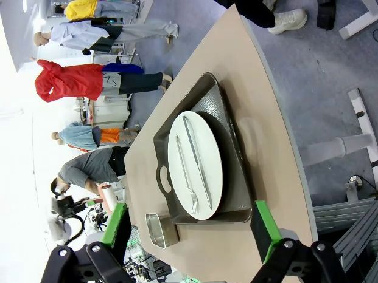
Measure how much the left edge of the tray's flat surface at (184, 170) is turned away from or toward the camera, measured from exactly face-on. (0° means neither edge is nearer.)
60° away from the camera
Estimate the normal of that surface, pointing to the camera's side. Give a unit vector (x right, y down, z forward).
(-0.84, 0.05, -0.53)
